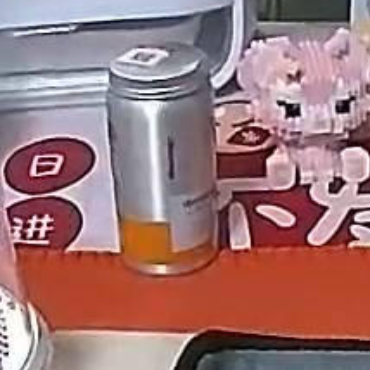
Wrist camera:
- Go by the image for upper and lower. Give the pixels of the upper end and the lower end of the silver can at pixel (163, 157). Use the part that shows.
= (158, 43) and (169, 273)
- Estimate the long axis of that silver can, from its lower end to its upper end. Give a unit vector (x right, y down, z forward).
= x=-0.04, y=-0.90, z=-0.44
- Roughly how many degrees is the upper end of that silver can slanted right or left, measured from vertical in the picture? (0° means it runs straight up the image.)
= left by 3°
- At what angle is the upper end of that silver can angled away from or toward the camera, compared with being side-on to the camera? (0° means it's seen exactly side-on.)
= toward the camera by 25°
